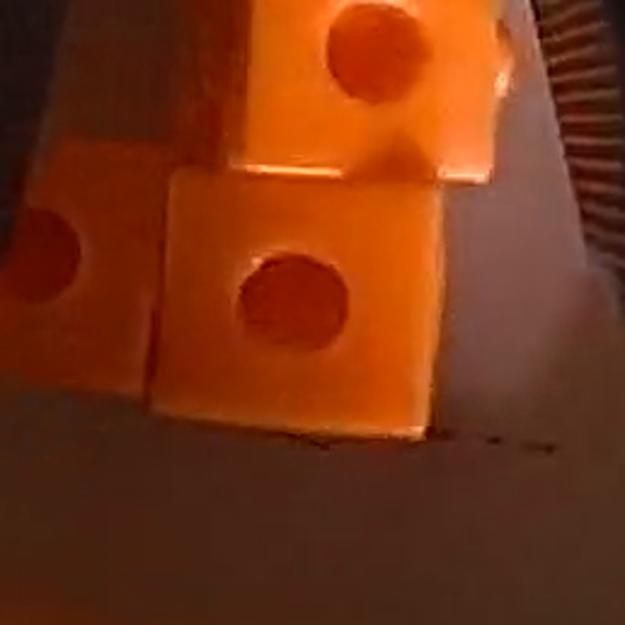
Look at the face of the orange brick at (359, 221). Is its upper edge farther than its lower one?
no
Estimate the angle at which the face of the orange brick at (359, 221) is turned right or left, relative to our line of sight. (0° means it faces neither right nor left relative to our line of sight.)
right by 9 degrees
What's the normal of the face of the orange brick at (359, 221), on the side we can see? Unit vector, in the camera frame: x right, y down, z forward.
x=0.13, y=0.26, z=-0.96
